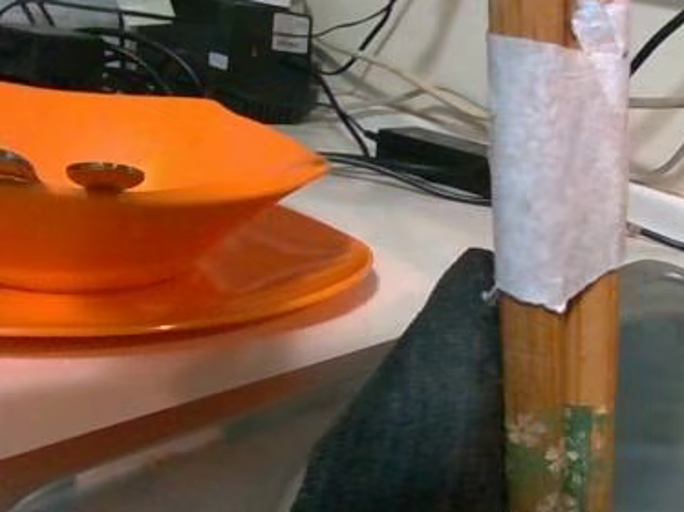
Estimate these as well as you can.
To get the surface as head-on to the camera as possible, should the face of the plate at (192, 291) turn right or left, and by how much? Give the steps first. Normal (right, down, forward): (0.10, -0.93, -0.35)
Result: turn it 4 degrees left
